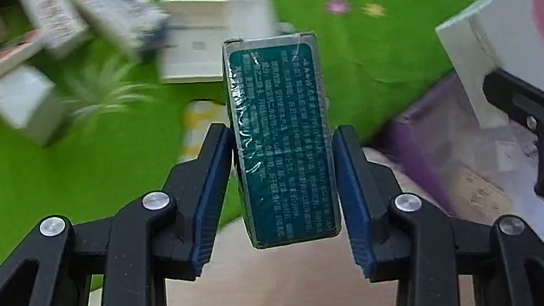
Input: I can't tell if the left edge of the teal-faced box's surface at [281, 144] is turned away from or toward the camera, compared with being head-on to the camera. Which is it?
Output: toward the camera
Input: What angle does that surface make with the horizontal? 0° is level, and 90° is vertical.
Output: 21°
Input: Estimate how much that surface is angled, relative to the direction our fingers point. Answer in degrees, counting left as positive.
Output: -8
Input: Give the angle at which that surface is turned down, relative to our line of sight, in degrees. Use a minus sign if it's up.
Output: 7
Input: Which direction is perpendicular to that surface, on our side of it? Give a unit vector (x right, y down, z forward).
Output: [0.12, 0.14, -0.98]
